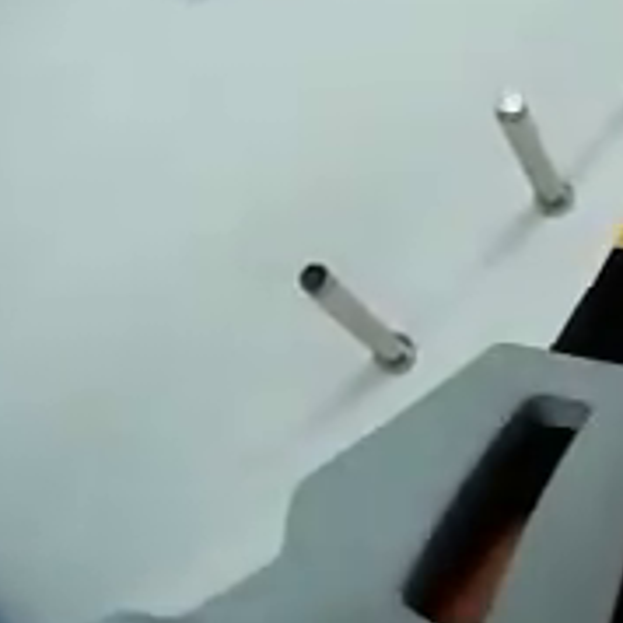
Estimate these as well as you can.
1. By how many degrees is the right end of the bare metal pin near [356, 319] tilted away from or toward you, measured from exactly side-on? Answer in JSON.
{"direction": "away", "degrees": 52}
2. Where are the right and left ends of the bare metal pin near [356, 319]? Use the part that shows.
[409, 367] and [305, 268]
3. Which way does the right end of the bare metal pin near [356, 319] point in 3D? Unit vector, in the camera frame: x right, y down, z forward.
[0.49, 0.44, 0.76]
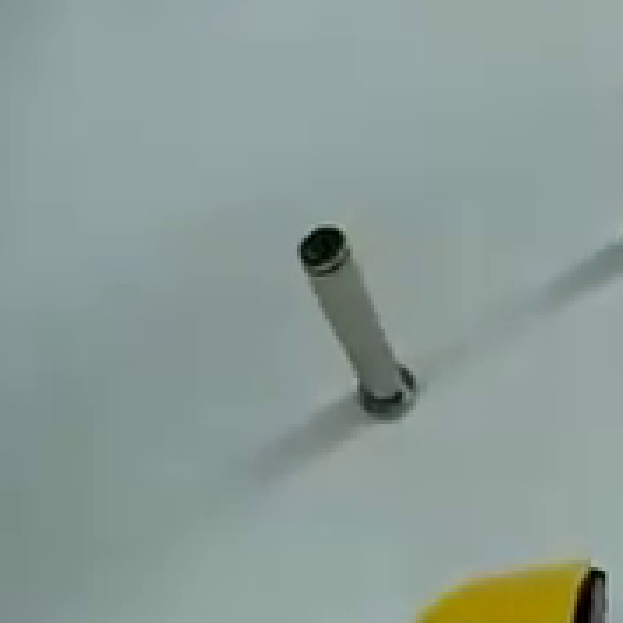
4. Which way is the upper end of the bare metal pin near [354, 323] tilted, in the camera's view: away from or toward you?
toward
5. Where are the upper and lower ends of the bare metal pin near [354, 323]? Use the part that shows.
[315, 228] and [398, 415]
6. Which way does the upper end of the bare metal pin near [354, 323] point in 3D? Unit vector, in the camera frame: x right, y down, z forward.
[-0.32, -0.63, -0.71]
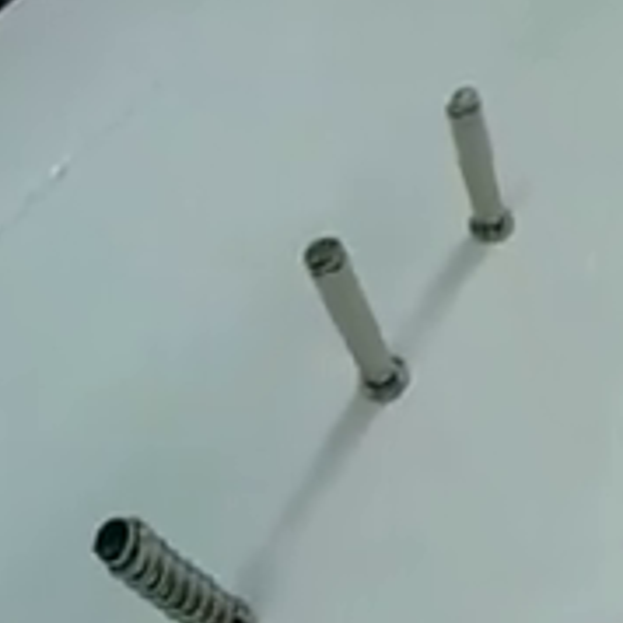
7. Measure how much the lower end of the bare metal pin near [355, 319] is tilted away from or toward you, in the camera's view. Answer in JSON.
{"direction": "away", "degrees": 45}
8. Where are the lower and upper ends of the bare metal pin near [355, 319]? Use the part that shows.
[395, 397] and [317, 240]
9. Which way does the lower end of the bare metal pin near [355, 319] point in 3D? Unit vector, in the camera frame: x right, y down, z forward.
[0.37, 0.65, 0.67]
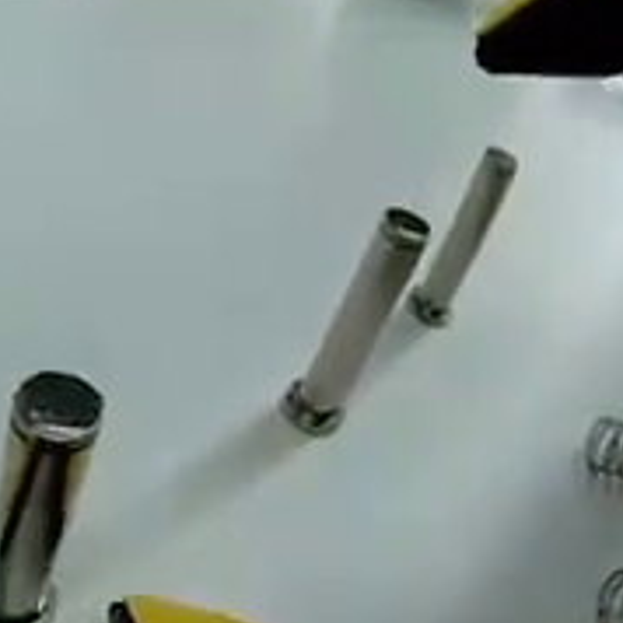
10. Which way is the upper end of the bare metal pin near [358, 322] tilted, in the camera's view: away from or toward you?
toward
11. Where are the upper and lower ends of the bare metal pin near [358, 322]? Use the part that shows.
[410, 213] and [301, 429]
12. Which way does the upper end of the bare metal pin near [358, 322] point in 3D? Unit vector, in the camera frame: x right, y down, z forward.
[0.34, -0.74, -0.58]
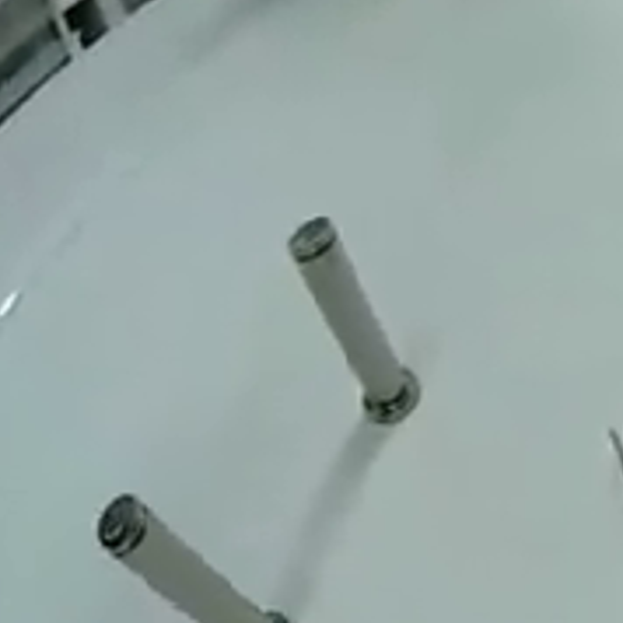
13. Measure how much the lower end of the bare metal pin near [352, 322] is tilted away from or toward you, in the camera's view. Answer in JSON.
{"direction": "away", "degrees": 38}
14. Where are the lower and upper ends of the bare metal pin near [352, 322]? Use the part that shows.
[403, 417] and [306, 224]
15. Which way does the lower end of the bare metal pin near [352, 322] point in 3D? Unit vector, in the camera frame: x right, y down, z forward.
[0.42, 0.70, 0.58]
